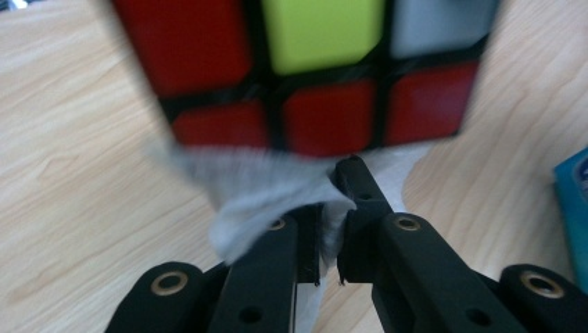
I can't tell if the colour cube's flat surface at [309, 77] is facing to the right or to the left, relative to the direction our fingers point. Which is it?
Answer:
To the right.
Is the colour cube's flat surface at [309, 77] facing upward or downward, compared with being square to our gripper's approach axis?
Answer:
Downward.
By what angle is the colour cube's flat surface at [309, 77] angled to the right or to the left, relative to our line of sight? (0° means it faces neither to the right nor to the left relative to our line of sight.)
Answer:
To the right by 11°.
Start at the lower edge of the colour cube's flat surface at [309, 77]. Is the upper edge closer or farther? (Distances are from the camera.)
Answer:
Closer.
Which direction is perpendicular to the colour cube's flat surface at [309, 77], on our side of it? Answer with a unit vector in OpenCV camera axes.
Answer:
x=0.13, y=0.67, z=-0.73
